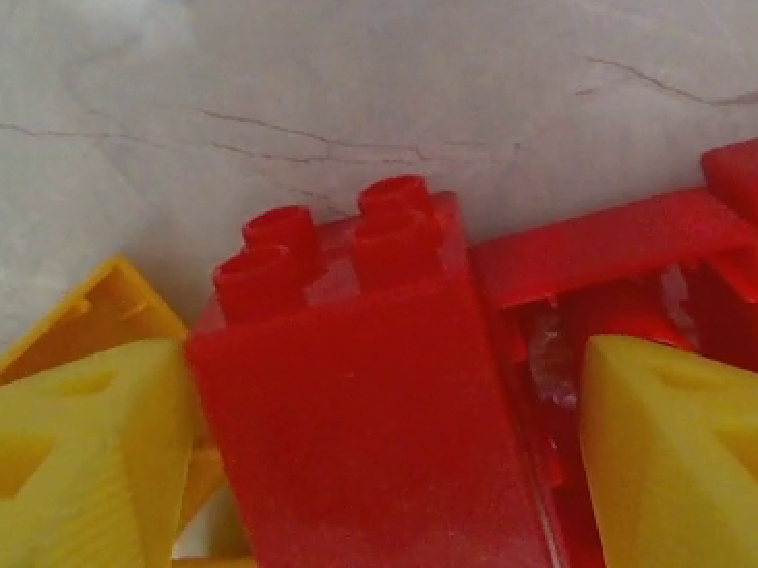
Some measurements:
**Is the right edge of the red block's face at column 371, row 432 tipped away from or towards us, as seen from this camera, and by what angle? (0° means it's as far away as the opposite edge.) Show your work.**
Normal (right, down, forward): [-0.05, 0.38, -0.92]
Result: 4 degrees towards.

